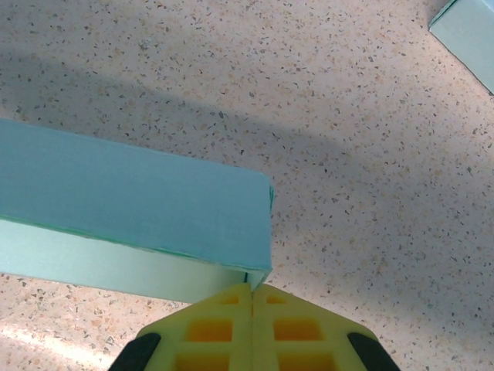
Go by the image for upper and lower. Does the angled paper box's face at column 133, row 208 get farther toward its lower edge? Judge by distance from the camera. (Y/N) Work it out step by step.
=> Normal (right, down, forward): (0.20, -0.61, -0.77)
Result: N
